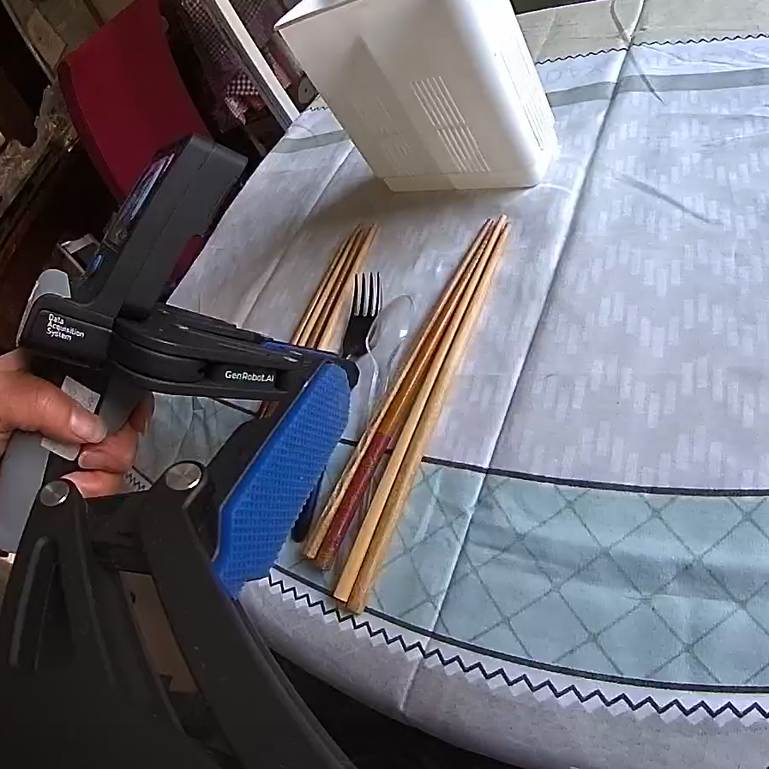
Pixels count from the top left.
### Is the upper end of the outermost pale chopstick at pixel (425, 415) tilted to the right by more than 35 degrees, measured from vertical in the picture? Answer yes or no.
No

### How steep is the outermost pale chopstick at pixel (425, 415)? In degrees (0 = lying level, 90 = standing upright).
1 degree

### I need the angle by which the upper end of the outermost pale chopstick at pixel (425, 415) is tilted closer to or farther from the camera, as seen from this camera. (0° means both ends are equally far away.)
Farther by 15 degrees

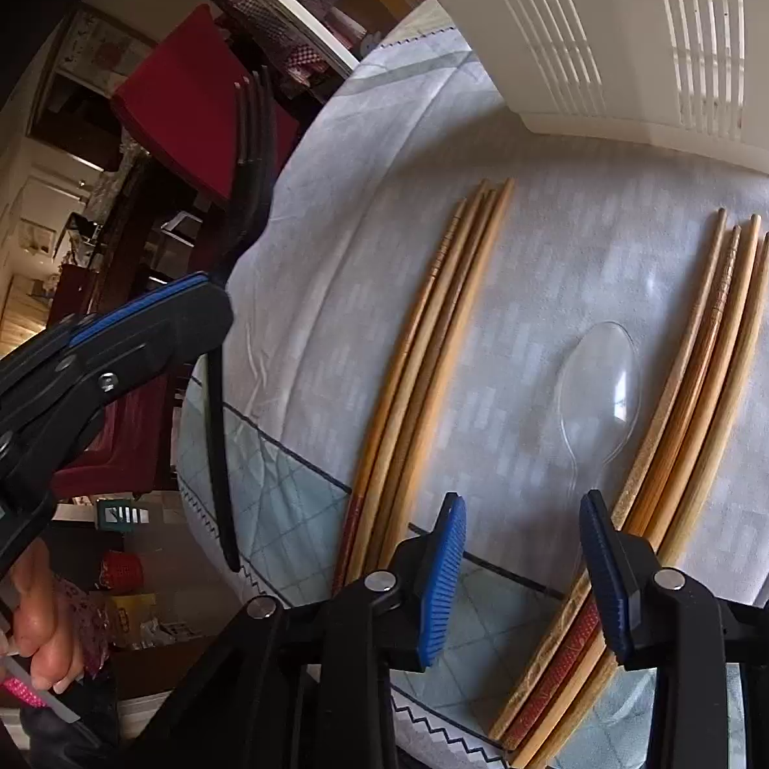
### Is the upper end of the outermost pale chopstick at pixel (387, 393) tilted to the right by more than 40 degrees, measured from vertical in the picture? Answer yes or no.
No

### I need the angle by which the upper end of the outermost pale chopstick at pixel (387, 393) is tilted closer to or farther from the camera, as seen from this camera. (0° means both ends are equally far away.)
Closer by 4 degrees

